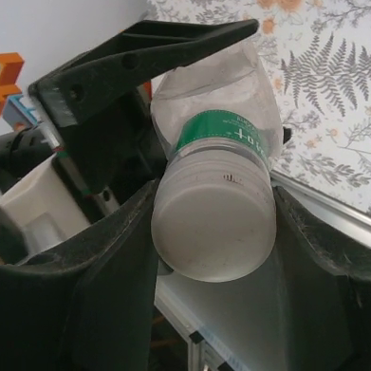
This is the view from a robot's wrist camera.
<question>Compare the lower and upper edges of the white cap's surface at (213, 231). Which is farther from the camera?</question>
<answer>Lower.</answer>
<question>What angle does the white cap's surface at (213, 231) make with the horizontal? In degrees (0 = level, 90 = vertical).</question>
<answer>48°.</answer>
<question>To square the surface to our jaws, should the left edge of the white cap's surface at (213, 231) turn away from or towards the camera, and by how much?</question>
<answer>Turn it towards the camera by 2°.</answer>
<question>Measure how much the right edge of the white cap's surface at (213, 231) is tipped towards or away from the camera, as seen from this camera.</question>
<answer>Towards by 4°.</answer>
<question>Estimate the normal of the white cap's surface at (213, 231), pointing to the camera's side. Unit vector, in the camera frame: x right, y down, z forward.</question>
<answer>[-0.12, 0.42, -0.90]</answer>
